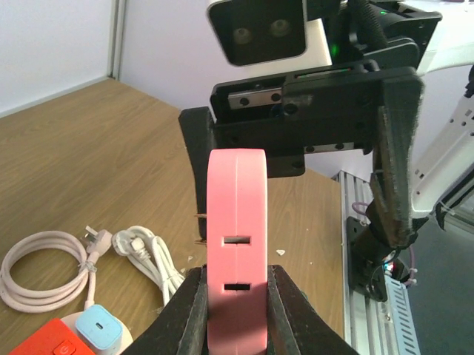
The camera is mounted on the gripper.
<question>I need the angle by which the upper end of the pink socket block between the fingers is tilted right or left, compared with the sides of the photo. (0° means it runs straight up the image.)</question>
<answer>2 degrees left.</answer>
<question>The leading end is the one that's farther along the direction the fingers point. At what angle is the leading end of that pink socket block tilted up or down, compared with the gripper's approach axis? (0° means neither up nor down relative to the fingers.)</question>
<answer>60 degrees up.</answer>
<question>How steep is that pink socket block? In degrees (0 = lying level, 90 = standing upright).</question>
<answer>43 degrees.</answer>
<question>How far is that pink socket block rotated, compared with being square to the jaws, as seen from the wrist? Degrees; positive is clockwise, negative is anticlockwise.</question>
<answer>-2</answer>
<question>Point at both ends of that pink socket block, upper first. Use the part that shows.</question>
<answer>(232, 149) and (241, 354)</answer>
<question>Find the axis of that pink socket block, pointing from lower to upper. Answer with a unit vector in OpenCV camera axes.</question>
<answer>(-0.04, -1.00, 0.08)</answer>
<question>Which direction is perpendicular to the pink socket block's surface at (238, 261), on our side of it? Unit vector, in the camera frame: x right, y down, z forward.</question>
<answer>(-0.03, -0.07, -1.00)</answer>
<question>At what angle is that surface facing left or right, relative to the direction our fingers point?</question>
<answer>2 degrees left.</answer>
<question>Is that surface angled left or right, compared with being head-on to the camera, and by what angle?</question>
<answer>1 degree left.</answer>
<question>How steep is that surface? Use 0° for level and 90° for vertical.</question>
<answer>52 degrees.</answer>
